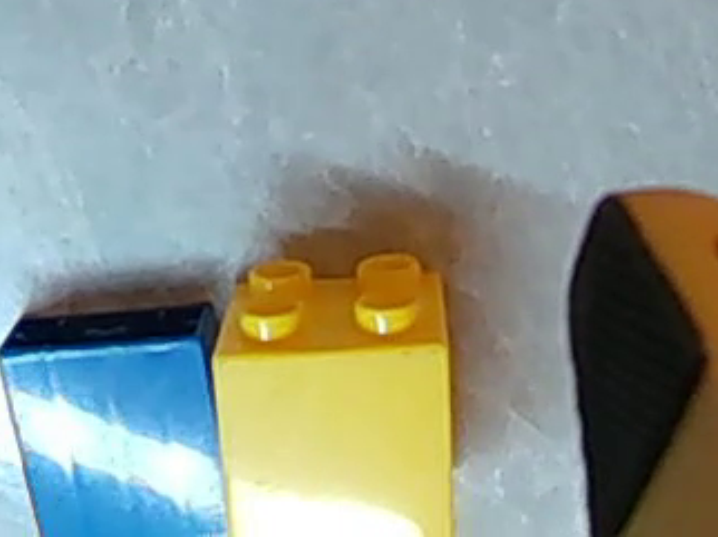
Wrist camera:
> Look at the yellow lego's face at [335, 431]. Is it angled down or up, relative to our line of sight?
Down.
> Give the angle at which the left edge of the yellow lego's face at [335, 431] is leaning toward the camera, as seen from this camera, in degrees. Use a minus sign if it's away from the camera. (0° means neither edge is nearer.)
-3
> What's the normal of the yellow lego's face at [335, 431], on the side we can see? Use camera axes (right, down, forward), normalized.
(-0.03, 0.34, -0.94)
